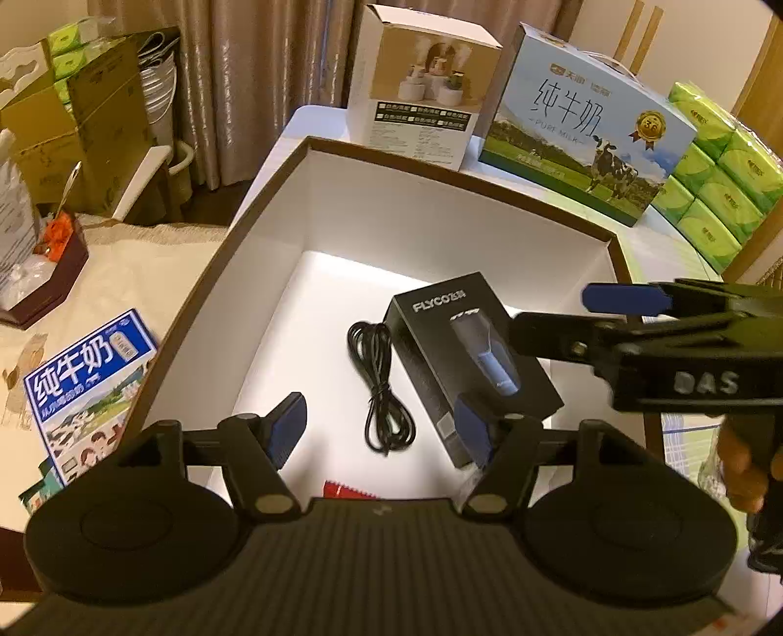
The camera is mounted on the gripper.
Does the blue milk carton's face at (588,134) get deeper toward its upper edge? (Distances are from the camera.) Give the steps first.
Normal (right, down, forward): (-0.23, 0.78, -0.58)
Result: Nope

